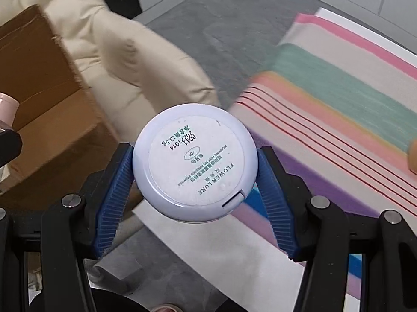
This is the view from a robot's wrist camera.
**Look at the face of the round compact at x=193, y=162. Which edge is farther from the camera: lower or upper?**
Upper

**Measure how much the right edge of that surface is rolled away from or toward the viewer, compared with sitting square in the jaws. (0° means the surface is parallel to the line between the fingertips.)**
0 deg

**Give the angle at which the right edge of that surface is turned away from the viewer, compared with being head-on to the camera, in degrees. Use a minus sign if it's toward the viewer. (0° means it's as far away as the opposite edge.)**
1

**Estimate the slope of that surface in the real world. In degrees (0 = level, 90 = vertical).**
11 deg

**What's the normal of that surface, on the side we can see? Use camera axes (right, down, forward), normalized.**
(0.07, -0.27, -0.96)

